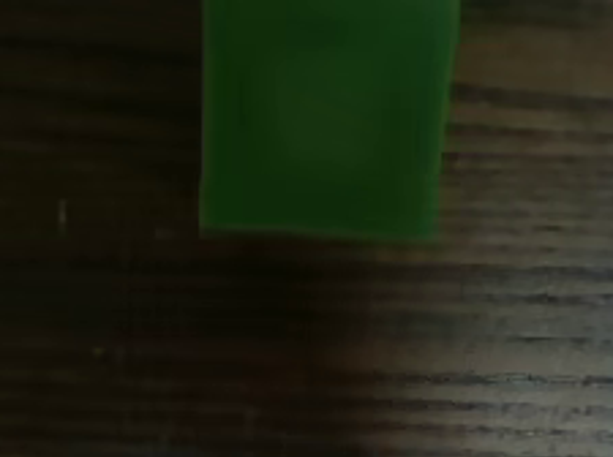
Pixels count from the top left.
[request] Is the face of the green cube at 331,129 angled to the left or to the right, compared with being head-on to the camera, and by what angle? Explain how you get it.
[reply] Normal (right, down, forward): [0.05, 0.22, -0.97]
Result: 4° to the right
